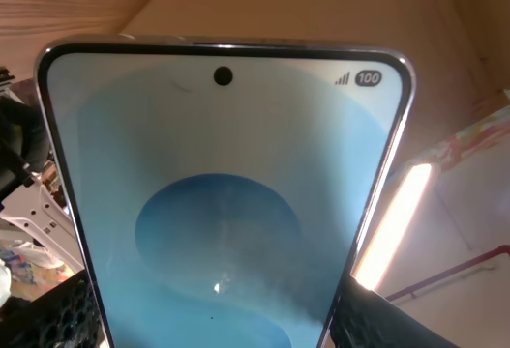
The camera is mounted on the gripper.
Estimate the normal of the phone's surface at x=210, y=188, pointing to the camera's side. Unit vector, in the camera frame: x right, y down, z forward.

x=0.08, y=0.47, z=-0.88

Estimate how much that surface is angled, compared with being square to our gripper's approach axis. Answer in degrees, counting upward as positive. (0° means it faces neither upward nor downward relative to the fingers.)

-2

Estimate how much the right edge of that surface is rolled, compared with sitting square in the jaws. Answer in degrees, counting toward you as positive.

1

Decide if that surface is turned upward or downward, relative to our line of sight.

Down

